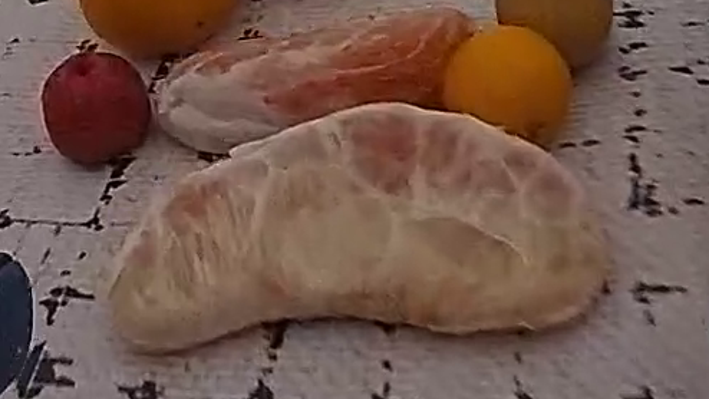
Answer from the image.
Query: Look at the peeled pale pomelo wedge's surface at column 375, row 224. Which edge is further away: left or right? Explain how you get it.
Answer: Normal (right, down, forward): (-0.20, -0.44, -0.88)
Result: Left
